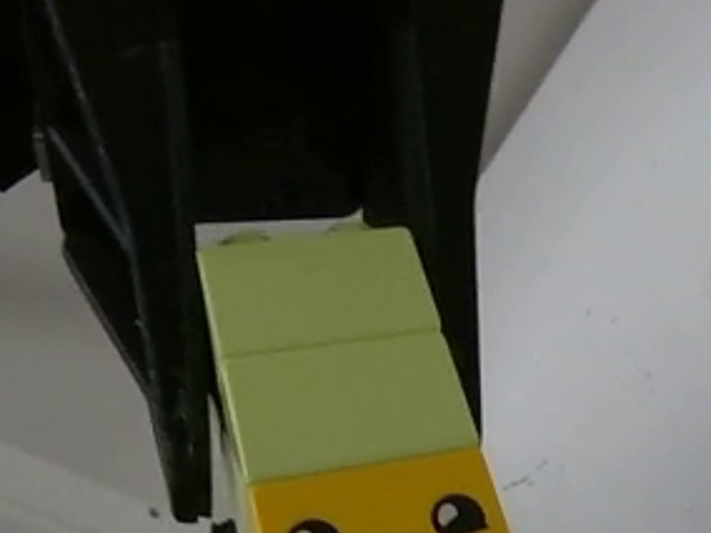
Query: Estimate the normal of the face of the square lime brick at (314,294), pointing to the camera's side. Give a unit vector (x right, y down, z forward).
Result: (0.08, -0.67, -0.74)
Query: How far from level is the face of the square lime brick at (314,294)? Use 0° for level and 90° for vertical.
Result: 64°
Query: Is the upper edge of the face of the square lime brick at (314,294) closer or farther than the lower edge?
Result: farther
